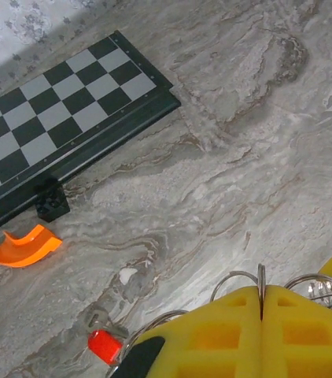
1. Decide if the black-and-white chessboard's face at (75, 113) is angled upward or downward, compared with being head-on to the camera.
Upward.
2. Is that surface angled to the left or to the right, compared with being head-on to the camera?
To the left.
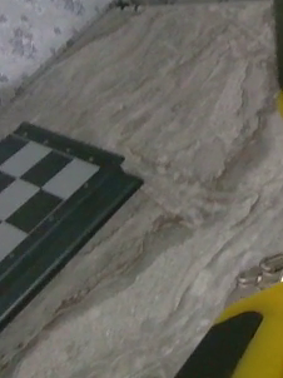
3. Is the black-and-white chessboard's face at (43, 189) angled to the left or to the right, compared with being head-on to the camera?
To the left.
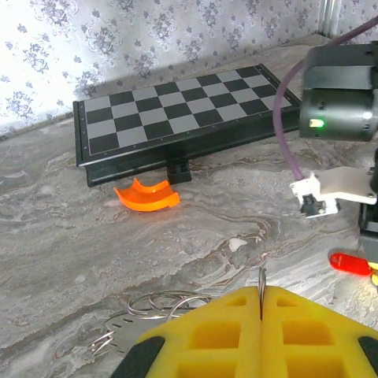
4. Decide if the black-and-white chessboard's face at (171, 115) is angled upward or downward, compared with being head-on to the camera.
Upward.
